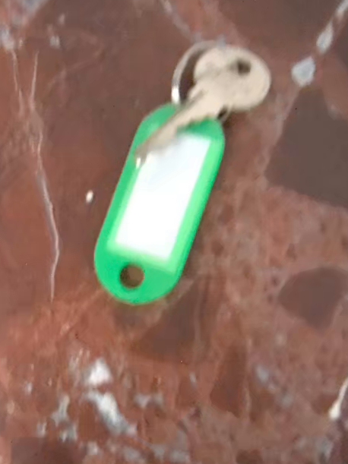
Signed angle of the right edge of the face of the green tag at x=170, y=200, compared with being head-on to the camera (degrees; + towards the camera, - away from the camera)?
-5
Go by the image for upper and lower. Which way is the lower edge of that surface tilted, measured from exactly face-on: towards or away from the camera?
Towards.
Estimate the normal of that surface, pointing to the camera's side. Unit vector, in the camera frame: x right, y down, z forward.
(0.09, -0.18, -0.98)
